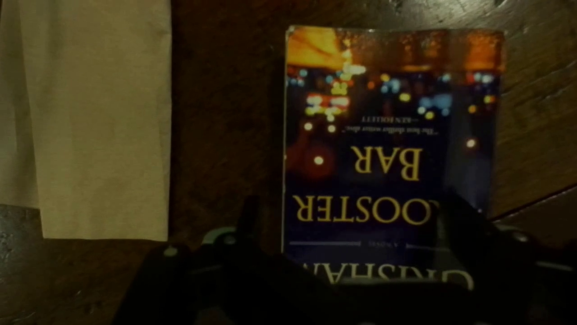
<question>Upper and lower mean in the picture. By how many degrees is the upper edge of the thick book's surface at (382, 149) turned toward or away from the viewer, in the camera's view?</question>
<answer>5° toward.</answer>
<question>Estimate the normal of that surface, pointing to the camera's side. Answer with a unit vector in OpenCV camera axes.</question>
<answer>[-0.08, 0.12, -0.99]</answer>
